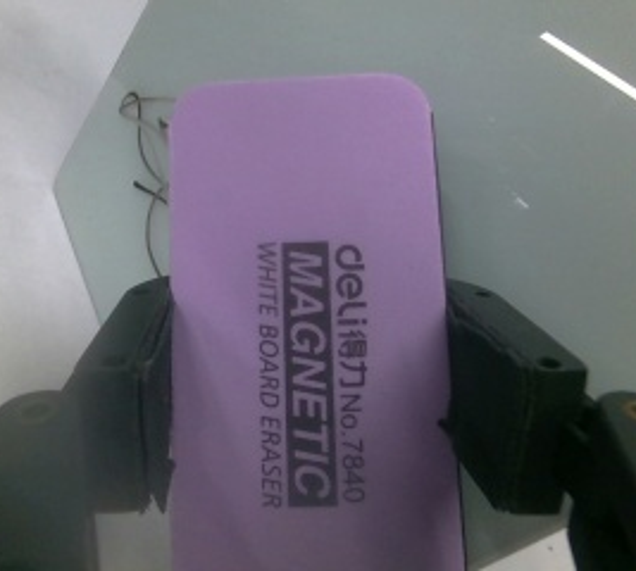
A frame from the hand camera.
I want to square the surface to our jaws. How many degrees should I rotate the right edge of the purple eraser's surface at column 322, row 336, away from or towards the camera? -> turn it away from the camera by 4°
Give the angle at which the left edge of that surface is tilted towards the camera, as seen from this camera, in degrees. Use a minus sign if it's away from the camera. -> 4
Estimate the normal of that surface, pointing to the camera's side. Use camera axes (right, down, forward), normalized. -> [0.06, -0.04, -1.00]
